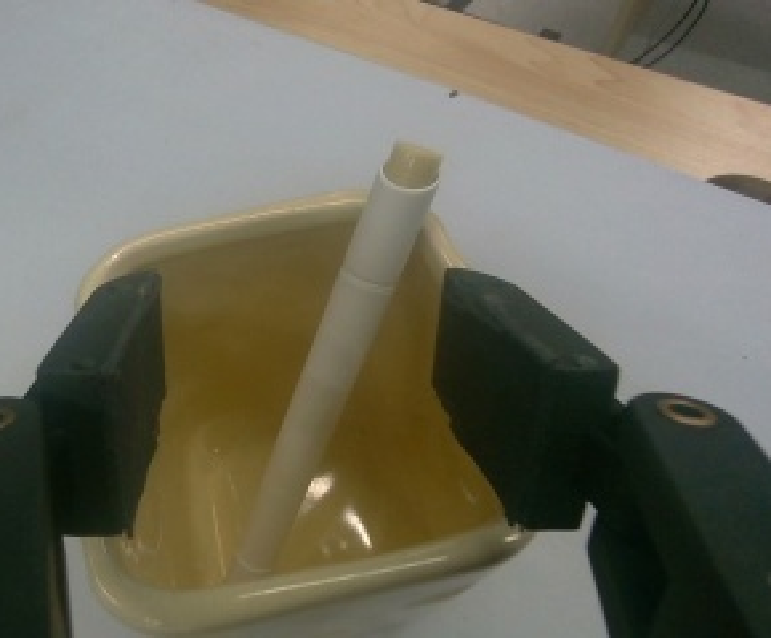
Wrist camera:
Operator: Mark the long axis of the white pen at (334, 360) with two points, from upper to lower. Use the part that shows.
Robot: (417, 145) and (249, 576)
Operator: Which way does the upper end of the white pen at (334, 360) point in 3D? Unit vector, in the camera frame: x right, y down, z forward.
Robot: (0.36, -0.87, -0.33)
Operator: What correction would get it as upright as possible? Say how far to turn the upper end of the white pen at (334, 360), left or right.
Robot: turn it left by 21 degrees
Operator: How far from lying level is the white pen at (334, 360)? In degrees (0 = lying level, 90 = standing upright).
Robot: 51 degrees
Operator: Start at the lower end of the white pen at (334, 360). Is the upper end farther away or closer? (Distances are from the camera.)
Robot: closer
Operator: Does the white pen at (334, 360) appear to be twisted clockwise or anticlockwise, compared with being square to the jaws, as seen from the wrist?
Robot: clockwise
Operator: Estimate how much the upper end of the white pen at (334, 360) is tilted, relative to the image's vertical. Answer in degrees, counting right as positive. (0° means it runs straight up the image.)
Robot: 21
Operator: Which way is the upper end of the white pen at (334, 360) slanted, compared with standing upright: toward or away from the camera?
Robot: away from the camera
